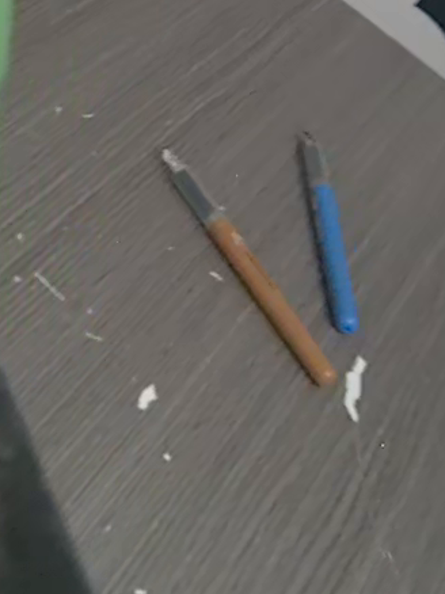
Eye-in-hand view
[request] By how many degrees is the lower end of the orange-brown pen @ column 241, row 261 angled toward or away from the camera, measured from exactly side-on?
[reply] 14° toward
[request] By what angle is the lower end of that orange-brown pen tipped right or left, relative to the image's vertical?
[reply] 36° right
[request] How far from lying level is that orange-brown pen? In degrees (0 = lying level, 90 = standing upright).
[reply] 1°
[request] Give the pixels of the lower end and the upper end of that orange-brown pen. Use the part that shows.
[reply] column 332, row 385 and column 162, row 151
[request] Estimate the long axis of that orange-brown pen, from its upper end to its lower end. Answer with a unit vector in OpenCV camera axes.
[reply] [0.57, 0.79, -0.23]
